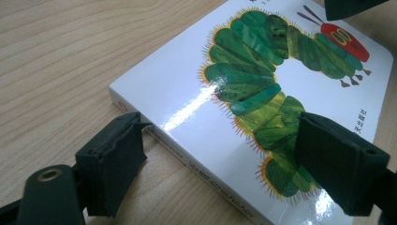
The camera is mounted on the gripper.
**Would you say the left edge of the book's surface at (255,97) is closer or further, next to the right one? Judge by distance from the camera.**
Closer

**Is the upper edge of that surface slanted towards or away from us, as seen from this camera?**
Away from us

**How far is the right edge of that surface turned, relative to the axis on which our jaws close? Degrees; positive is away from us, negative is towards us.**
13

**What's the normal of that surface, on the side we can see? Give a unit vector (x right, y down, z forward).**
(0.22, -0.43, -0.87)

